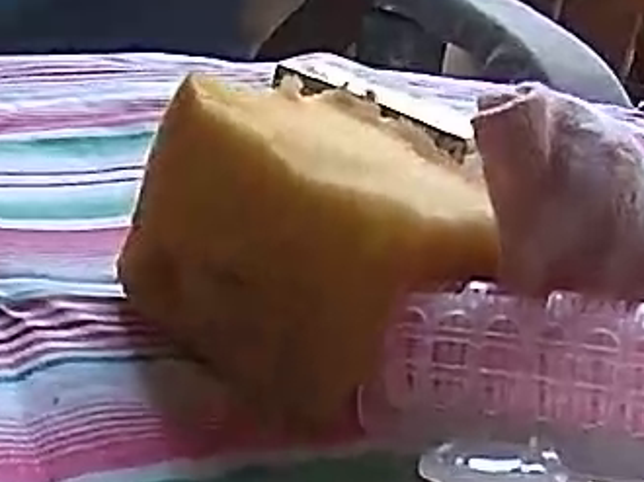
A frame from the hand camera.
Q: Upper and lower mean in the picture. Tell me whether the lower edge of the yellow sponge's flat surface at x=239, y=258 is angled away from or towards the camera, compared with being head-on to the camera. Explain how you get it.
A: Normal (right, down, forward): x=-0.63, y=0.14, z=-0.77
Result: away from the camera
